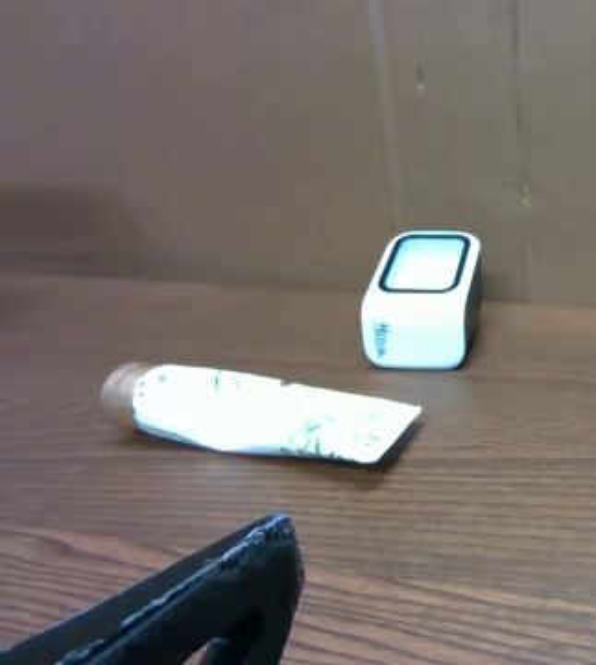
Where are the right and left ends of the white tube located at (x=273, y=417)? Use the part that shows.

(x=414, y=438) and (x=102, y=391)

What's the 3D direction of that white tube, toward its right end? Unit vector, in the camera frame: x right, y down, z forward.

(0.85, 0.13, -0.51)

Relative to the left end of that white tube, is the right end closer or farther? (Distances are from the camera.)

Closer

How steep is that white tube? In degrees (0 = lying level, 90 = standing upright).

4 degrees

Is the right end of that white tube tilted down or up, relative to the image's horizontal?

Down

